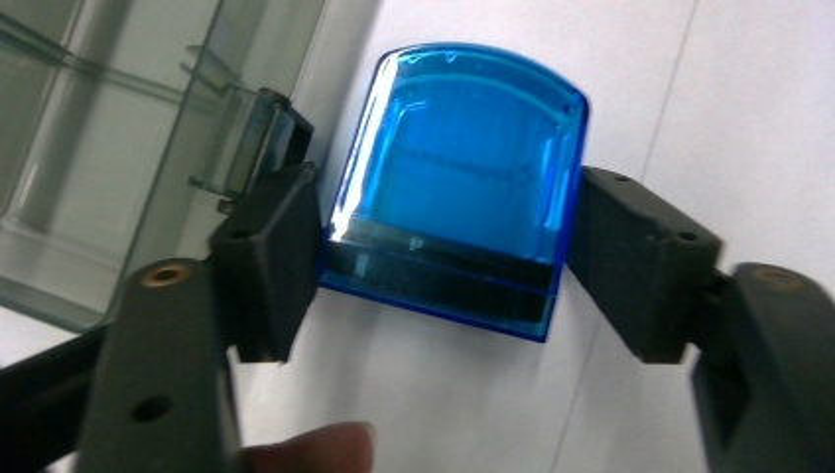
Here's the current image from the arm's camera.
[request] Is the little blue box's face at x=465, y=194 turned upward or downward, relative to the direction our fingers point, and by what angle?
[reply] 25° up
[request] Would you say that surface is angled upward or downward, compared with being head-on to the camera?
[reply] up
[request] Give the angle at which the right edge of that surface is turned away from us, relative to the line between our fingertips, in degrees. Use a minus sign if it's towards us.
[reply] -1
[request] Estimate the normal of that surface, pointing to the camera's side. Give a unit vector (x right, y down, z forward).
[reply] x=-0.02, y=-0.14, z=-0.99
